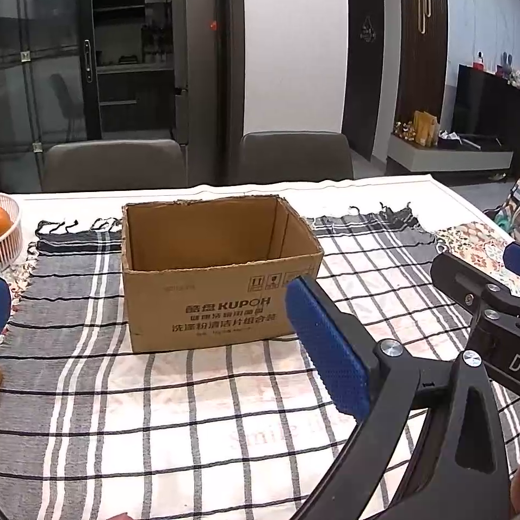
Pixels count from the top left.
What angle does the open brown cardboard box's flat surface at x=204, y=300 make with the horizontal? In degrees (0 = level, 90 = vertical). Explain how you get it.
Normal (right, down, forward): x=0.30, y=0.64, z=-0.71
Up: x=0.12, y=-0.79, z=-0.61
Result: 88°
